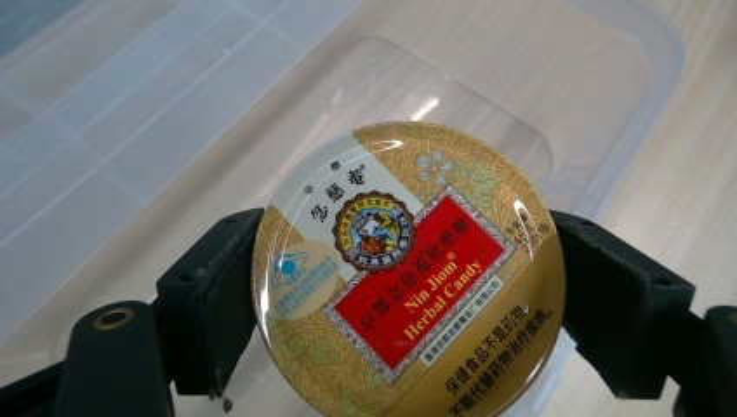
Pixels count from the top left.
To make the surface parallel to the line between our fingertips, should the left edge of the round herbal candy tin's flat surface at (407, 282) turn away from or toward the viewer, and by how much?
turn it 1° away from the viewer

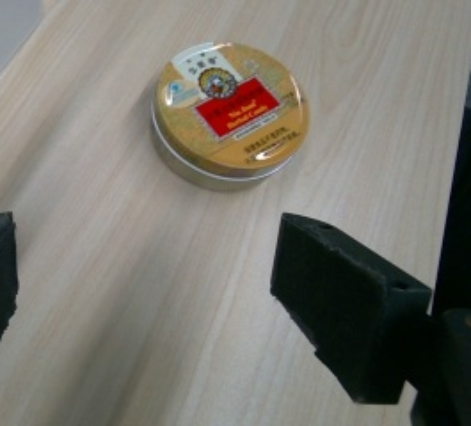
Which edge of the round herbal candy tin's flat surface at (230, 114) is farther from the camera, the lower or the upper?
the upper edge

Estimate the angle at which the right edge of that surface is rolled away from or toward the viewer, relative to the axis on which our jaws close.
4° away from the viewer

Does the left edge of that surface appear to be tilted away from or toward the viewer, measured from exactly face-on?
toward the viewer

